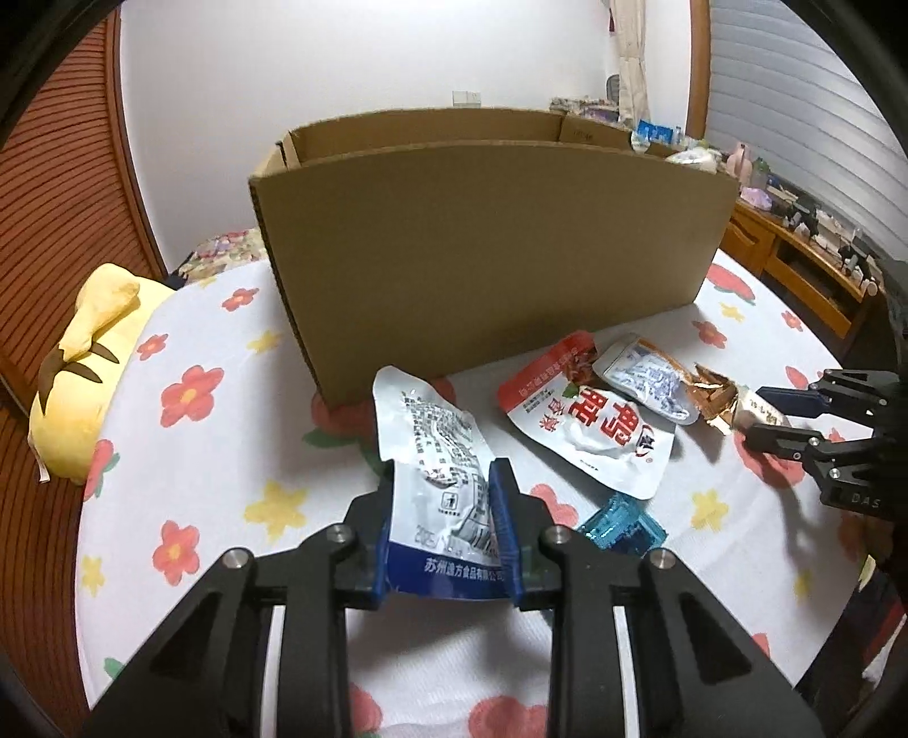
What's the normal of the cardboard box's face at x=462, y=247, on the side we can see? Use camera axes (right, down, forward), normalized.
x=0.37, y=0.70, z=-0.61
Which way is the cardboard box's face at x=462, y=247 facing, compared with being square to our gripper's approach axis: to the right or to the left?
Right
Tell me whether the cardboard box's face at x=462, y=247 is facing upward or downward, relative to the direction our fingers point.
Down
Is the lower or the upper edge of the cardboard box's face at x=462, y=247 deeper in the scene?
Lower
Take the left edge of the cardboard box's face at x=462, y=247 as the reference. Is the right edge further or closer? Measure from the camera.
Further
